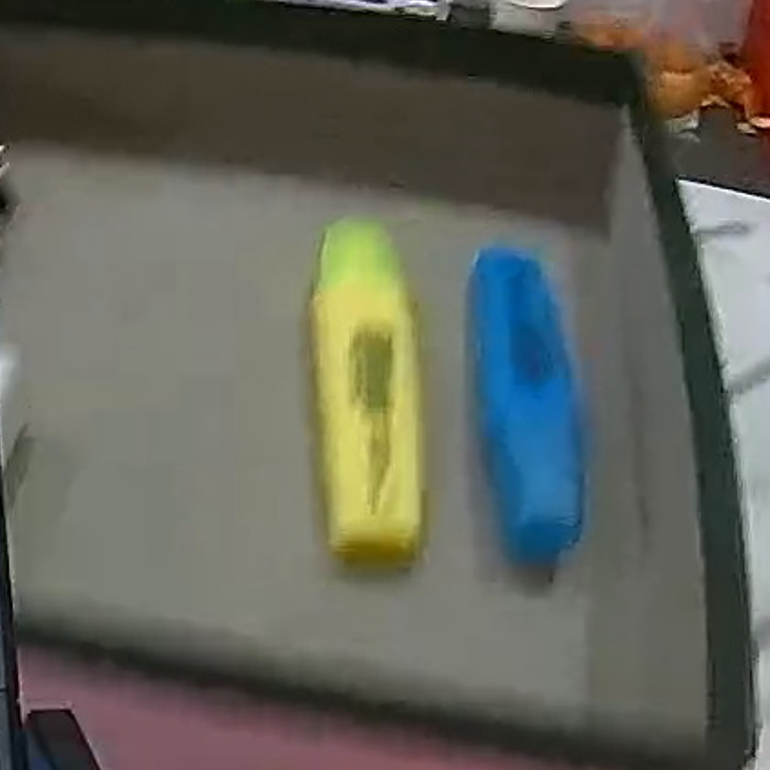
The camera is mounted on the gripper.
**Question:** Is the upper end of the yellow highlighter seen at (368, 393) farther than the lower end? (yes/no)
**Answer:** Yes.

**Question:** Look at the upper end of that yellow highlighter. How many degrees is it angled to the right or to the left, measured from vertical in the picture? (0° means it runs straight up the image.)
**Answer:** To the left by 2 degrees.

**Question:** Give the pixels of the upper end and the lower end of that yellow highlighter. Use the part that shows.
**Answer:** (356, 220) and (371, 567)

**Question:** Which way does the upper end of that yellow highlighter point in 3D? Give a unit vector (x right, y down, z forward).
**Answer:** x=-0.04, y=-0.76, z=0.64

